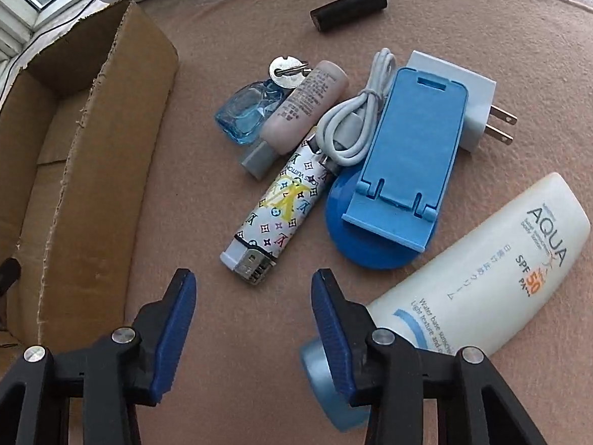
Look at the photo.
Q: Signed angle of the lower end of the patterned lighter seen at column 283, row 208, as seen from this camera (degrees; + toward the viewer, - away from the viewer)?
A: 5
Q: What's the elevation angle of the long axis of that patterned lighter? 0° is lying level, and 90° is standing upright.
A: 1 deg
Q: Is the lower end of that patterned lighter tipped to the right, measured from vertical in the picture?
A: no
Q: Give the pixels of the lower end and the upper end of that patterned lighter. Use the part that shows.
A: column 235, row 273 and column 330, row 142
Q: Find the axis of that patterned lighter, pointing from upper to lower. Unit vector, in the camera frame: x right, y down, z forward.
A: [-0.58, 0.81, -0.06]
